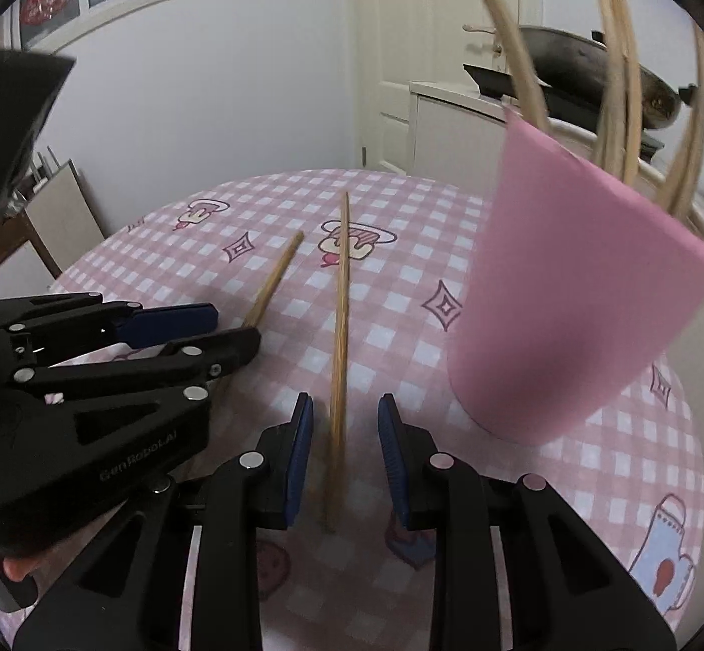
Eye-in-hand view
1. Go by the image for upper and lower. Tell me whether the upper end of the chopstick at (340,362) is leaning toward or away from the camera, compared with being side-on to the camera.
away
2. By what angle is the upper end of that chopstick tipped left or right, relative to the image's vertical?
right by 2 deg
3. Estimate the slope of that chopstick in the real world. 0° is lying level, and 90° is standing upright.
0 deg
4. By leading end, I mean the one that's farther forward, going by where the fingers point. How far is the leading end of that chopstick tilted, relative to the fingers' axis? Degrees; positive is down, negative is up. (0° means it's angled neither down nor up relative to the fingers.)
-37
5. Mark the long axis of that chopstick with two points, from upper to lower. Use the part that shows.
(347,191) and (333,531)
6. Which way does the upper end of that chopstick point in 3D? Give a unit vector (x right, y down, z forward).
(0.01, -0.78, 0.62)
